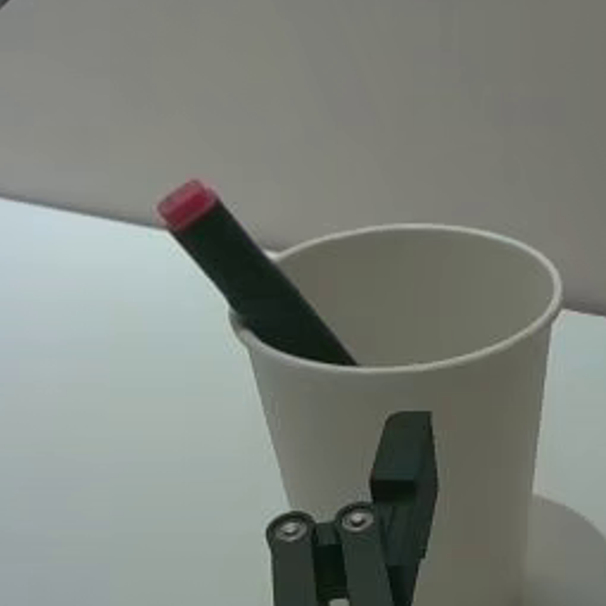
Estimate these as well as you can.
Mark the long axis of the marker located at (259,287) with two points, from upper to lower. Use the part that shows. (174,192) and (340,377)
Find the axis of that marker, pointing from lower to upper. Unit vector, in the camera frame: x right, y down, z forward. (-0.58, -0.68, -0.44)
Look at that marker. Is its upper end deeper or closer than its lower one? Closer.
